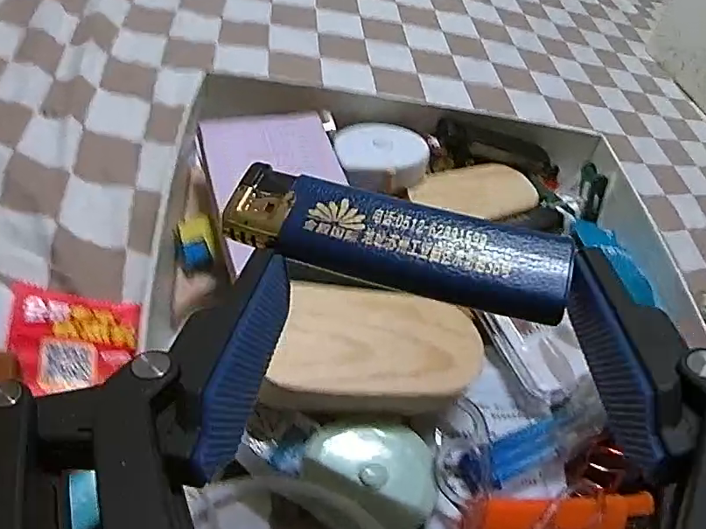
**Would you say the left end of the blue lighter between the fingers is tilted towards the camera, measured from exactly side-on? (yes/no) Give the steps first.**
Ends: left <229, 194>; right <569, 288>
Axis, right to left (right, down, forward): [-0.91, -0.28, 0.31]
Result: No.

